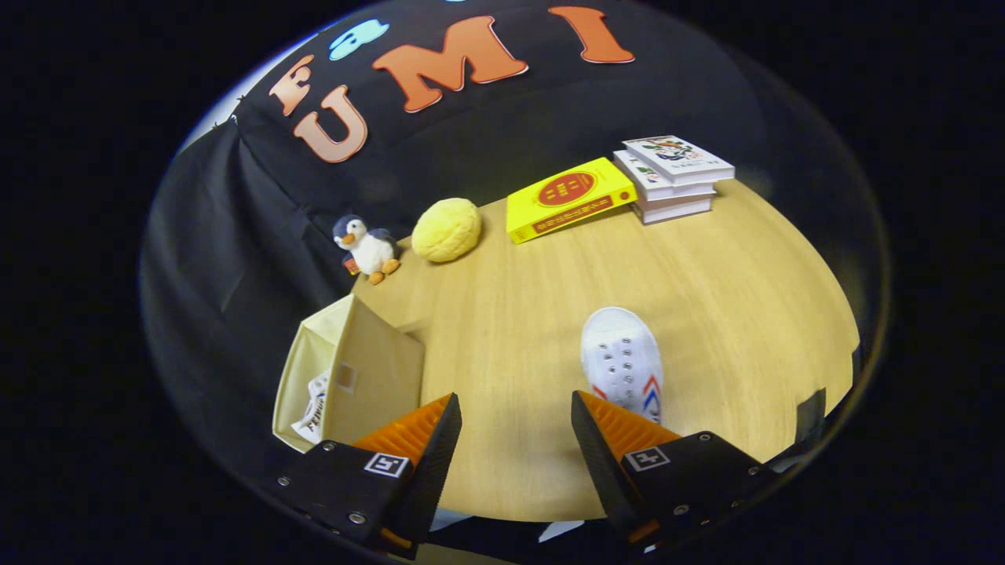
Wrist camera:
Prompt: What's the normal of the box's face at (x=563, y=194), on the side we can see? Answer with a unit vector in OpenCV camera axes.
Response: [-0.53, -0.56, -0.64]

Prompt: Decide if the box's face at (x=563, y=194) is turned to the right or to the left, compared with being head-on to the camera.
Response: left

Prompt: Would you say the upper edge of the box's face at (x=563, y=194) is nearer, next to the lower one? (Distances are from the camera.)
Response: no

